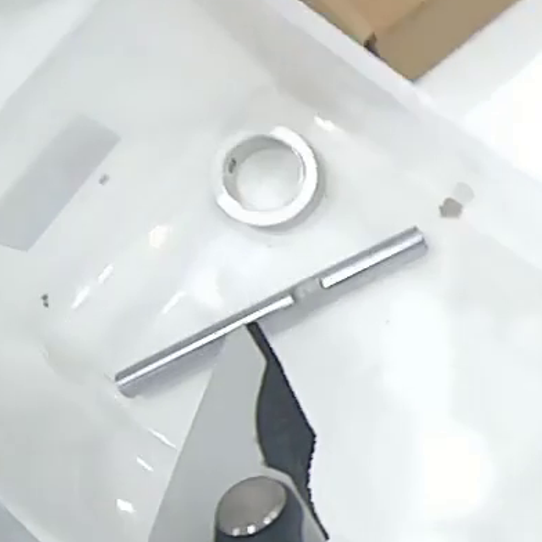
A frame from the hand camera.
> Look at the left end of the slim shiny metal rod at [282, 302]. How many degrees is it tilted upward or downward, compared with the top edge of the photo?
downward by 25 degrees
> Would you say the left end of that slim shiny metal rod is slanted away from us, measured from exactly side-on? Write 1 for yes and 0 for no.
1
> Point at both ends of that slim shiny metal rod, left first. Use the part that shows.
[113, 380] and [424, 237]
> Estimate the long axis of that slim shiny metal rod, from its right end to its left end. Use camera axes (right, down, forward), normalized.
x=-0.88, y=0.43, z=0.22
